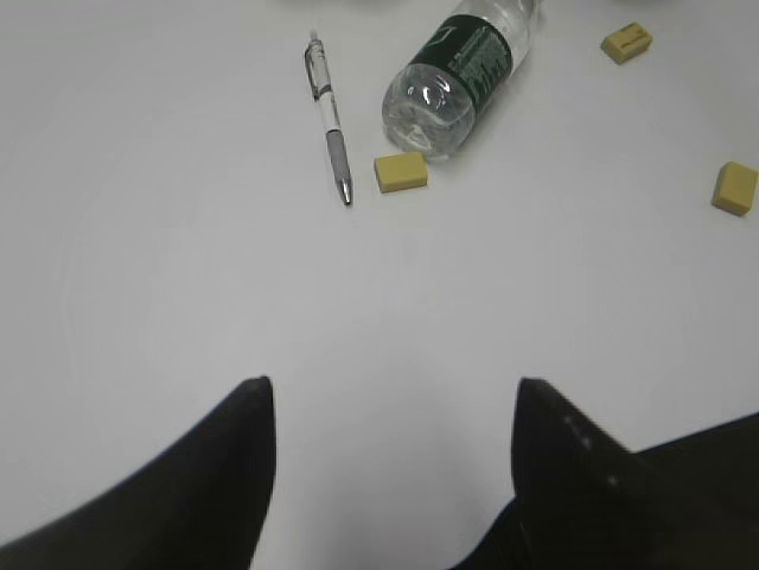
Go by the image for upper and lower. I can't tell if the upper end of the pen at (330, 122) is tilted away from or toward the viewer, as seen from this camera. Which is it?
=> away
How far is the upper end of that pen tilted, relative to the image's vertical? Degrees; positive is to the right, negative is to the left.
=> -14
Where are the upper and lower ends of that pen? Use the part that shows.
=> (308, 32) and (350, 206)
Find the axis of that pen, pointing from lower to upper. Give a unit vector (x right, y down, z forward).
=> (-0.22, -0.90, 0.39)
